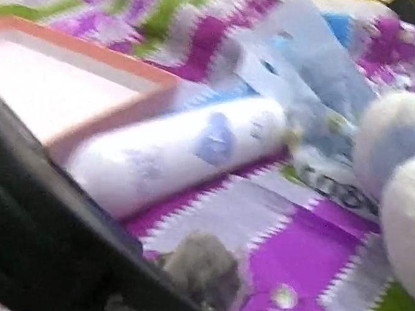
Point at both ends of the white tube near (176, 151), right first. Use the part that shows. (286, 119) and (71, 192)
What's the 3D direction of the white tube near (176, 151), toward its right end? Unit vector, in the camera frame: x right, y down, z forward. (0.71, -0.22, 0.67)
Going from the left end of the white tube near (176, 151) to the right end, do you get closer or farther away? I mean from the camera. Farther away.
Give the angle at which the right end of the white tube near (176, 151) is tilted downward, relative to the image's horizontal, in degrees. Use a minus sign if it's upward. -19
